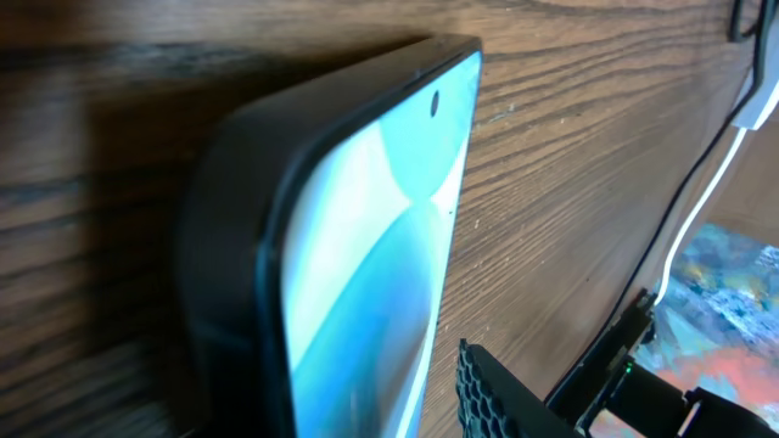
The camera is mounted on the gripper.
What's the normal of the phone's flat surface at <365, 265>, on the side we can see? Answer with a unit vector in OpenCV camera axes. (0.86, 0.24, -0.45)
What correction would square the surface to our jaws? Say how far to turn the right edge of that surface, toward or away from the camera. Turn it 60° toward the camera.
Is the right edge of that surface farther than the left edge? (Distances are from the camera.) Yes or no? Yes.
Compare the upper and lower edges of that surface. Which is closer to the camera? Upper.
